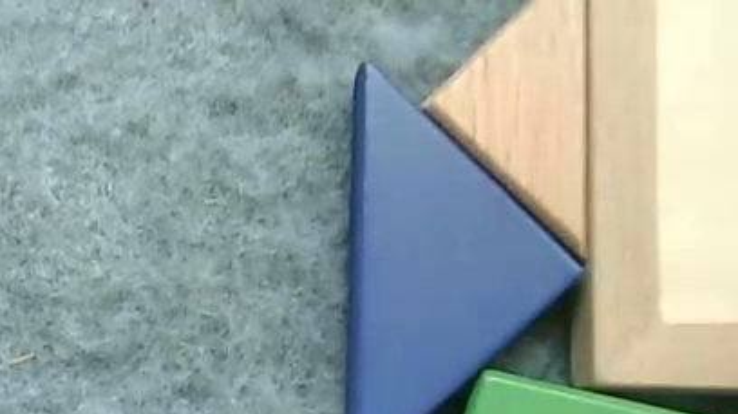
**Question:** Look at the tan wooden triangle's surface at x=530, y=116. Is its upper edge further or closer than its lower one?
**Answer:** Further

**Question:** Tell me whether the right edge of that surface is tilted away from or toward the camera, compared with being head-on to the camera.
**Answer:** Away

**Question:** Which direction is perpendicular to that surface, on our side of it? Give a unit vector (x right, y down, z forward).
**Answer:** [0.15, -0.33, -0.93]

